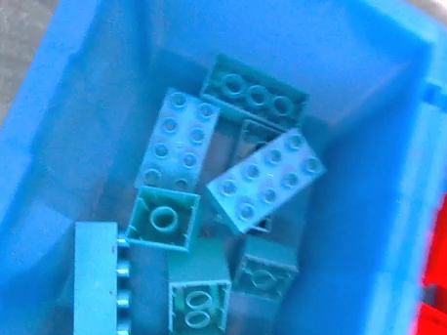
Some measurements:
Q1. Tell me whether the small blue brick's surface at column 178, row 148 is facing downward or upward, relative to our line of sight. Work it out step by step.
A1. Normal (right, down, forward): [0.08, -0.31, -0.95]
Result: upward

